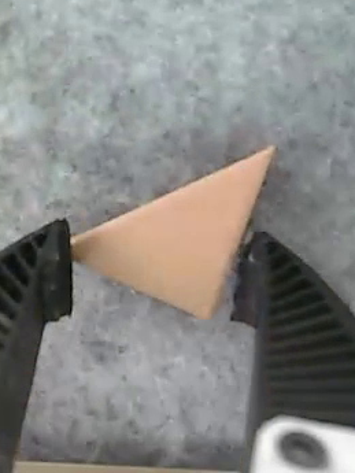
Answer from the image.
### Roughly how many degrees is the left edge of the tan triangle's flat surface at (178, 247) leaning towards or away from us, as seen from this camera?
away by 6°

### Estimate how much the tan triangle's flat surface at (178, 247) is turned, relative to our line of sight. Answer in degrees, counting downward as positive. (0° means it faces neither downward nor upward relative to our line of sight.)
9

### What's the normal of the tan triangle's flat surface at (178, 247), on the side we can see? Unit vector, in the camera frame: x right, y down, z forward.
[-0.11, 0.14, -0.98]

